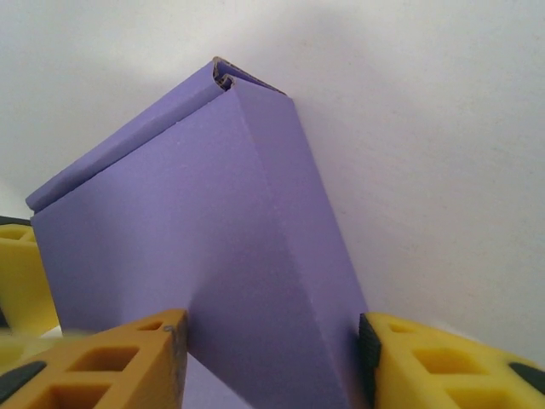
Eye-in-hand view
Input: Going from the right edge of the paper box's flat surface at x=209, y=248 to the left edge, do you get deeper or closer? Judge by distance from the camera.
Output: Deeper
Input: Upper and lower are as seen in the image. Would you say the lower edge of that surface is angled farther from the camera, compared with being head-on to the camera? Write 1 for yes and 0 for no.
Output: 1
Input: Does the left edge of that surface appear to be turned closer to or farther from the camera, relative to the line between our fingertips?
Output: Farther
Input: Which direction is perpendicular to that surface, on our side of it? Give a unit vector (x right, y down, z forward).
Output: x=-0.48, y=0.09, z=-0.87
